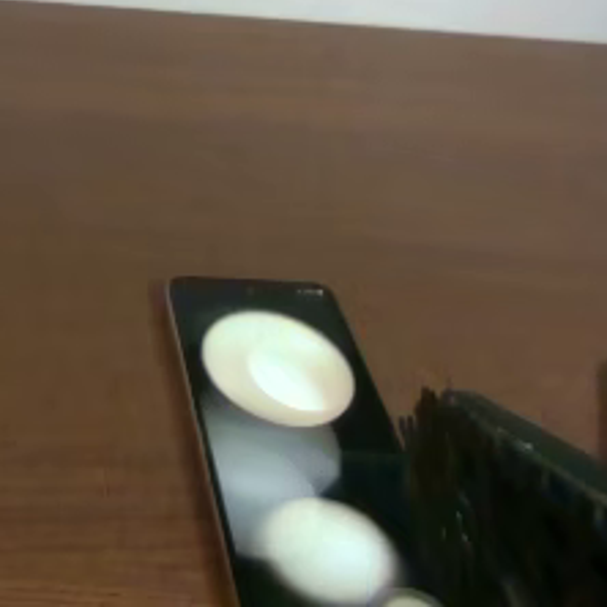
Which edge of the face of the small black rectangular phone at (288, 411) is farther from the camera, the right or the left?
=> Right
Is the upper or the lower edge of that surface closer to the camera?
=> Lower
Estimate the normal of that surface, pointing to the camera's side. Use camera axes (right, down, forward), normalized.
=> x=0.26, y=-0.72, z=-0.64
